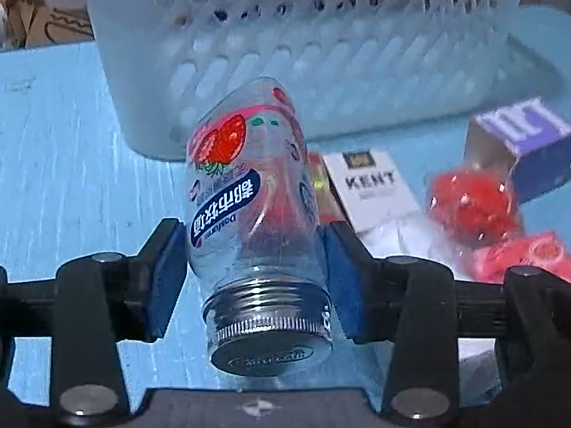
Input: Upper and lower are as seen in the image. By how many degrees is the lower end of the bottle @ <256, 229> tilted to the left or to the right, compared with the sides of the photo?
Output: Right by 4°
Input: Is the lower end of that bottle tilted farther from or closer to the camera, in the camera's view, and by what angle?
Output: Closer by 33°
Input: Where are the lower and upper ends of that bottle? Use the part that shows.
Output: <268, 378> and <244, 79>
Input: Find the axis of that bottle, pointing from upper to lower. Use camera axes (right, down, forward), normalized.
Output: (0.10, 0.85, -0.52)
